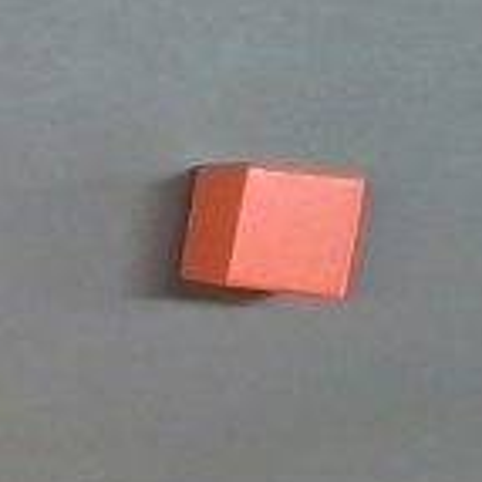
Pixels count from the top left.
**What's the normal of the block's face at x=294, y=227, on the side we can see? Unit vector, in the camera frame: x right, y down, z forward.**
[0.40, 0.02, -0.92]

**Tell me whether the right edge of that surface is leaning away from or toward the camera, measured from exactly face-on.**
away

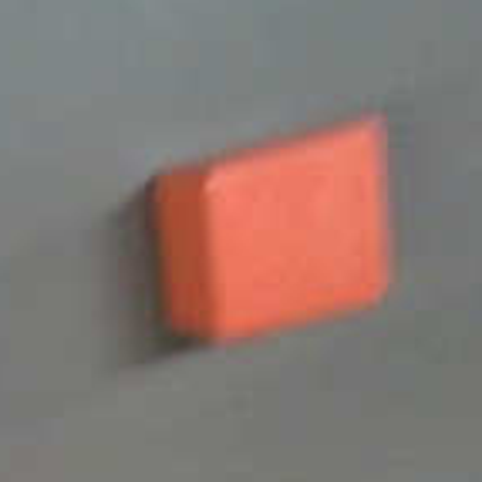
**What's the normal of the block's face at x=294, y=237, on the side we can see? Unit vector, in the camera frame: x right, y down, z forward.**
[0.33, 0.03, -0.94]

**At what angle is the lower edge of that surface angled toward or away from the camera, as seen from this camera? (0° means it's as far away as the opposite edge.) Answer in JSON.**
{"direction": "away", "degrees": 2}

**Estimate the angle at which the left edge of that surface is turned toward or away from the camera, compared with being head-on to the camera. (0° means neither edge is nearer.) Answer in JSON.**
{"direction": "toward", "degrees": 21}

